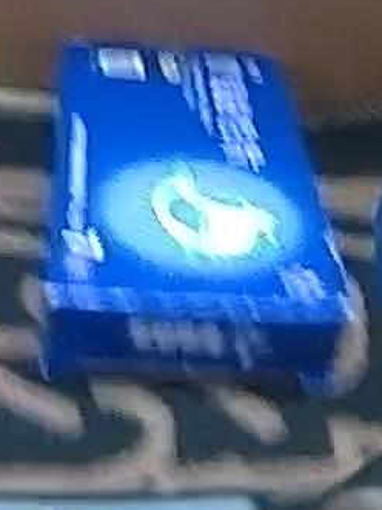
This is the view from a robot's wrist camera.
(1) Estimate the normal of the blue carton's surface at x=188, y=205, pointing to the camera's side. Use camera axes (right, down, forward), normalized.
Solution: (0.11, -0.71, -0.69)
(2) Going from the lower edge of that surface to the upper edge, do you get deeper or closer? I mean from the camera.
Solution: Deeper.
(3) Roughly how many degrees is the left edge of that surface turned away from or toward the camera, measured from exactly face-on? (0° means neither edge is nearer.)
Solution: 9° toward.
